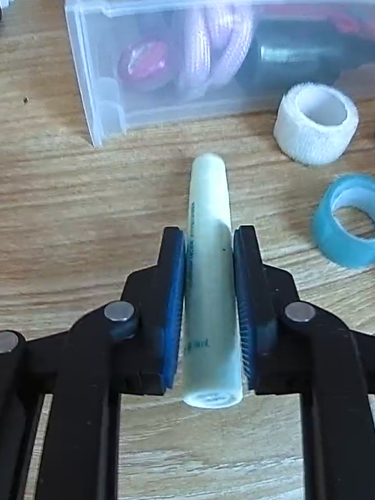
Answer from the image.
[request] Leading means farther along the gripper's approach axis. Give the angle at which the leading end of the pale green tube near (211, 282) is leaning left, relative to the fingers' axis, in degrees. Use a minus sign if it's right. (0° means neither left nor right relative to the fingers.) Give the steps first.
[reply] Ends: upper (209, 154); lower (213, 408)
Axis, lower to upper (right, down, forward): [0.03, -0.74, 0.67]
Fingers: [0.04, -0.52, 0.85]
Result: 0
